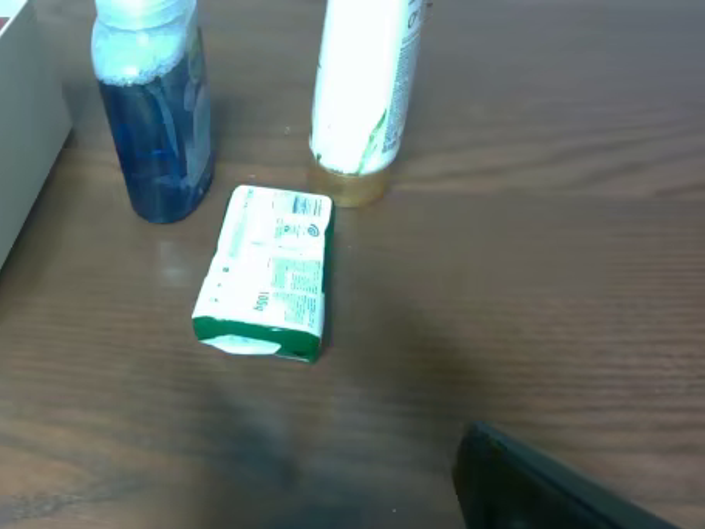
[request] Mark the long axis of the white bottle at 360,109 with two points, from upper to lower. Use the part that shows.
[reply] 377,0 and 345,205
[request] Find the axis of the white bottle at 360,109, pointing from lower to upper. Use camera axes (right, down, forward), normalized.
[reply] (0.13, -0.70, -0.70)
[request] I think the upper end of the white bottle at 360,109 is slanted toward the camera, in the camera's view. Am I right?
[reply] Yes
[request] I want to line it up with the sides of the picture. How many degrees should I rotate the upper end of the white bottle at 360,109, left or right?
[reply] Turn it 9 degrees left
